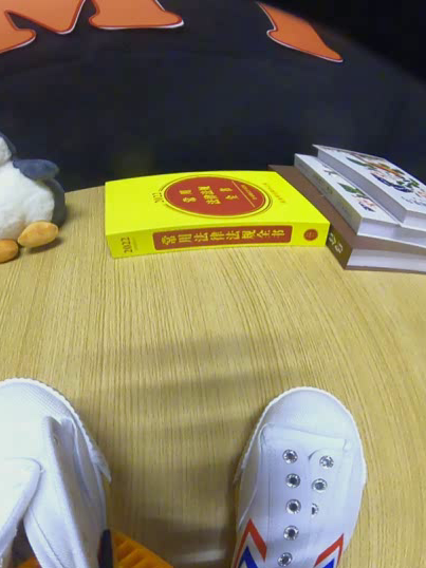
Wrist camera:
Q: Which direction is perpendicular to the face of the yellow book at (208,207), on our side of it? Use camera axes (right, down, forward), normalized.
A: (0.03, -0.74, -0.68)
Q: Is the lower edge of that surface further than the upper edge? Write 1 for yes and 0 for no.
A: 0
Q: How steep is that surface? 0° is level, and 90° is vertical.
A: 1 deg
